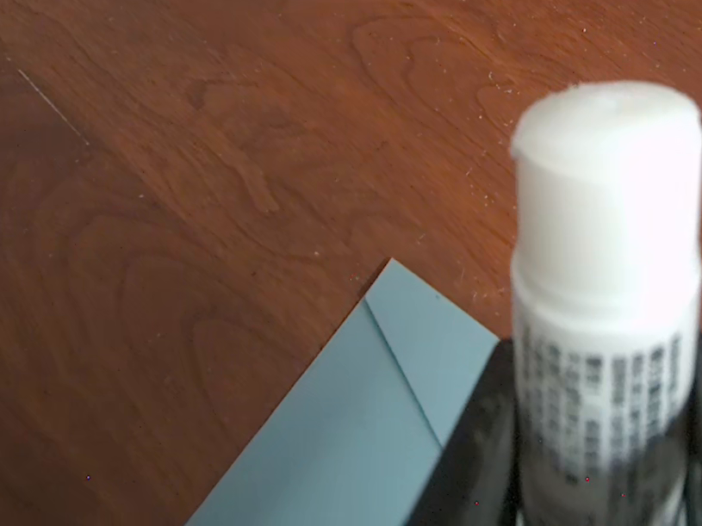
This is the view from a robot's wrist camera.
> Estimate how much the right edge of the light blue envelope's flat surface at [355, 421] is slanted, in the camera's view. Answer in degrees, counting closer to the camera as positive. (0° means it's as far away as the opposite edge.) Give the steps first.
Normal (right, down, forward): x=-0.17, y=-0.29, z=-0.94
Result: 9
